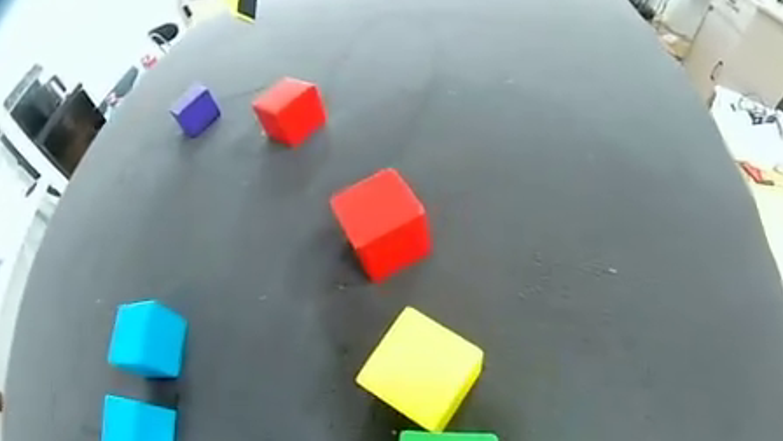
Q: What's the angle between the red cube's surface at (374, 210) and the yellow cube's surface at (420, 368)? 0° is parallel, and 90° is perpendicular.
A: 0°
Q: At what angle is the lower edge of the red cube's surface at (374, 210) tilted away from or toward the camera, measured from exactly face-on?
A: Toward the camera by 39°
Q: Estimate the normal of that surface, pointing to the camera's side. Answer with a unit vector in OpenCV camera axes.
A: [-0.18, -0.59, -0.79]
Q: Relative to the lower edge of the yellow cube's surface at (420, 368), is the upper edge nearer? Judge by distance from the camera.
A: No
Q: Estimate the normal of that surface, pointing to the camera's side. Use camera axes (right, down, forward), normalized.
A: [-0.18, -0.59, -0.79]
